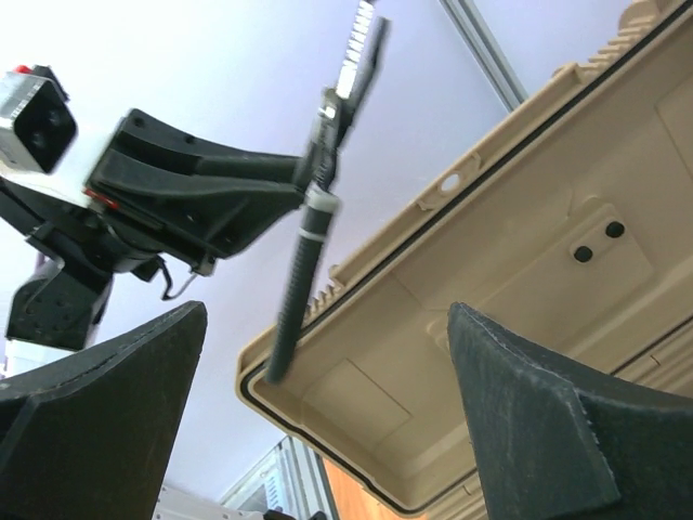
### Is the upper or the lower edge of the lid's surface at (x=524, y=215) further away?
lower

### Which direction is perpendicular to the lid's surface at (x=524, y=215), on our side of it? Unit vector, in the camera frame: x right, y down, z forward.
(0.02, 0.41, -0.91)

